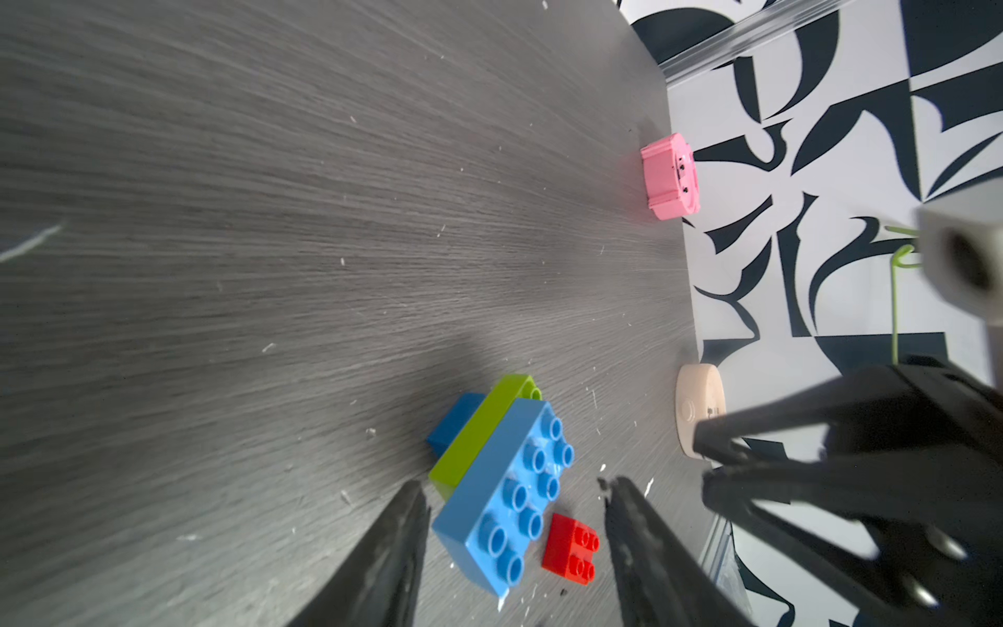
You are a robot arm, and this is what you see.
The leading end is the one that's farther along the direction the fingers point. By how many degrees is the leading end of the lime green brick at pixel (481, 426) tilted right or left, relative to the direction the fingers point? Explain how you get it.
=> Ends: upper (523, 369); lower (434, 489)
Axis, lower to upper (right, down, forward): (0.55, -0.55, 0.63)
Fingers: (0.02, -0.48, 0.88)
Result: Right by 33 deg.
